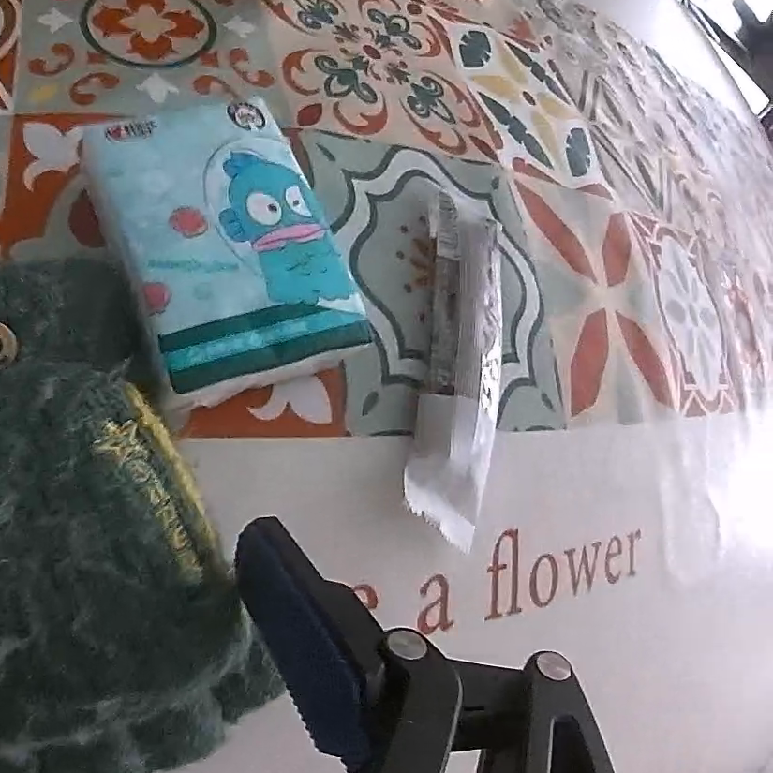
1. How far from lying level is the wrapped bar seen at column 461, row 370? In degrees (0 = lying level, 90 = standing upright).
0°
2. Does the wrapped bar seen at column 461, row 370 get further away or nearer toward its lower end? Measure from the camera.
nearer
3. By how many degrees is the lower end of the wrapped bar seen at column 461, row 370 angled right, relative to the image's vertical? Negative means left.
-7
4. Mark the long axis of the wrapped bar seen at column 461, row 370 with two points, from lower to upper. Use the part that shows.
column 428, row 544 and column 469, row 193
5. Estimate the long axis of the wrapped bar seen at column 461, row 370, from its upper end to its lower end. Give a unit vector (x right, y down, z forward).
(-0.18, 0.90, -0.39)
